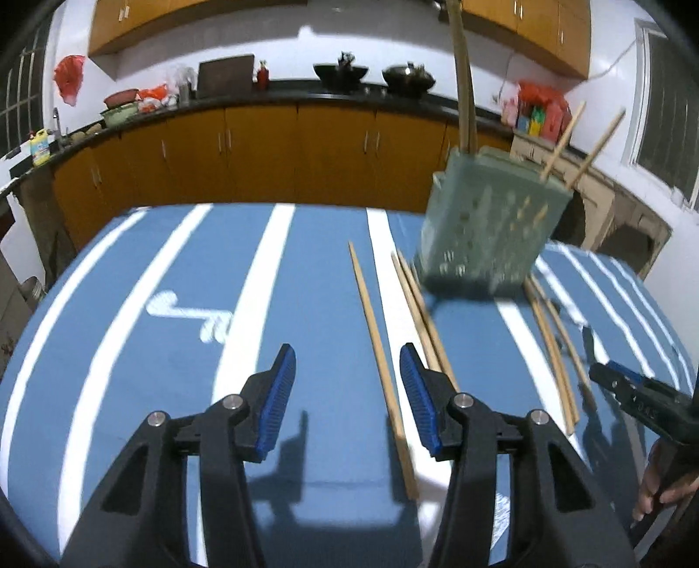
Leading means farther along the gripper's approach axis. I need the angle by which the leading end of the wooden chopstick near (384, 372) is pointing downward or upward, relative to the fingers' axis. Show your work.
Ends: upper (350, 241); lower (414, 500)
Axis, lower to upper (right, down, forward): x=-0.14, y=-0.67, z=0.73
Fingers: x=-0.01, y=-0.26, z=0.97
Result: 28 degrees upward
